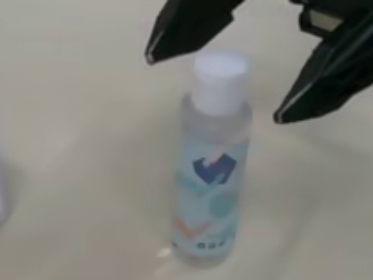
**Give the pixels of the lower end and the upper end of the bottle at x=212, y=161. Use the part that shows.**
x=201, y=265 and x=223, y=51

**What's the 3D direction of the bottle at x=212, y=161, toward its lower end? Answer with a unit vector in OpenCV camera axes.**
x=-0.07, y=0.88, z=0.48

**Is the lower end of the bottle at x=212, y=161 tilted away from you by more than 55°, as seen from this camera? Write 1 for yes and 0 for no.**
0

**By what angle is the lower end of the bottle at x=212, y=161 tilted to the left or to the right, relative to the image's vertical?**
6° to the left.

